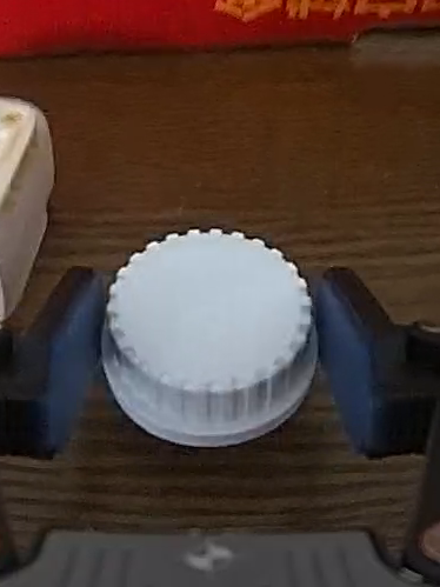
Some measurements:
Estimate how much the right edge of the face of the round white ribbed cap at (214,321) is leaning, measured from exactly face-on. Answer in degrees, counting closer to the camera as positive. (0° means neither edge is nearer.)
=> 0
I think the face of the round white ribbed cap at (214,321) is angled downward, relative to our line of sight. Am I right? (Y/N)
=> N
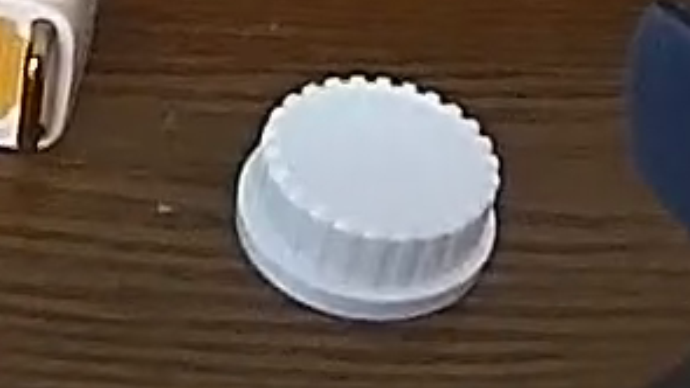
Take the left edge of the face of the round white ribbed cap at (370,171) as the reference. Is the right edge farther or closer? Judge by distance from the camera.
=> Farther
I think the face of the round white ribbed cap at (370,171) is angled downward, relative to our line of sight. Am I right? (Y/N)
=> N
